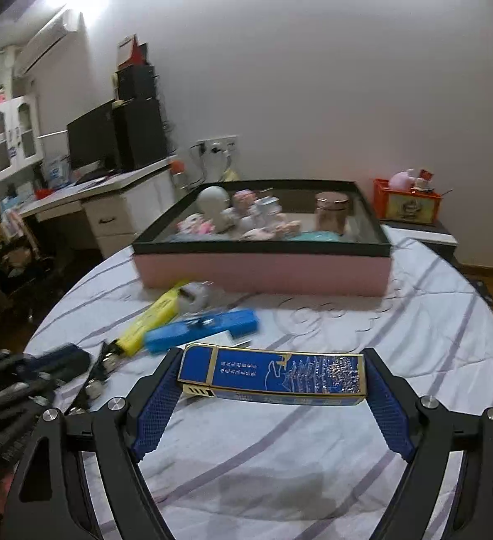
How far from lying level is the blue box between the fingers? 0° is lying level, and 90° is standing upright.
6 deg
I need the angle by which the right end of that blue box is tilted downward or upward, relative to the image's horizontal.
5 deg down
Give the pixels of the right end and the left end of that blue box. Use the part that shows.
(x=366, y=381) and (x=179, y=366)
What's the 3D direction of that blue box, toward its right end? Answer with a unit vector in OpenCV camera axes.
[0.99, 0.07, -0.13]
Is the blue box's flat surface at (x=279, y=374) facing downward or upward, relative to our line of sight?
up
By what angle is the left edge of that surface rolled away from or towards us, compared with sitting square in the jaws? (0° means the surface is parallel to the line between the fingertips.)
1 deg towards
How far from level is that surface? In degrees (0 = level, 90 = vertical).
11 deg
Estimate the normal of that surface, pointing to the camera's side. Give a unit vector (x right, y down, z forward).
[-0.04, -0.72, -0.69]
